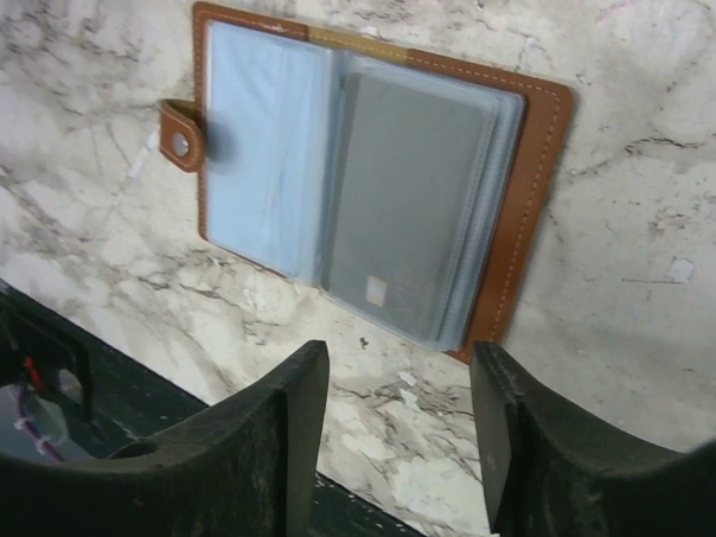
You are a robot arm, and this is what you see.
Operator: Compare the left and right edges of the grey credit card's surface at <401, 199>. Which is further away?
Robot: the left edge
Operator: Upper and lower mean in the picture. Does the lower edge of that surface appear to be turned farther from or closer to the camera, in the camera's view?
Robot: farther
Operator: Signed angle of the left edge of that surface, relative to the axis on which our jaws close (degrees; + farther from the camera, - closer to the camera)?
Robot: 30
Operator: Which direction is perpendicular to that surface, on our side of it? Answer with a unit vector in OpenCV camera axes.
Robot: [-0.59, 0.27, -0.76]
